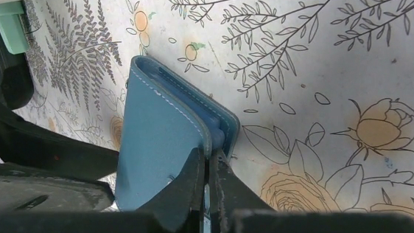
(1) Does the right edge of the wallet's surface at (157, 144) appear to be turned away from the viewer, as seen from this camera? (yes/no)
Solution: no
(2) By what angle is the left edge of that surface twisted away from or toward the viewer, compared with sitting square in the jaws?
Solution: 47° away from the viewer
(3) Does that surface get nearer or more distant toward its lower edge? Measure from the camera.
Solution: more distant
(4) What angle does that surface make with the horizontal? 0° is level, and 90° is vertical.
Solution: 5°
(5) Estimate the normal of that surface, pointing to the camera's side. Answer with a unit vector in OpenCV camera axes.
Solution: (-0.74, 0.21, -0.64)
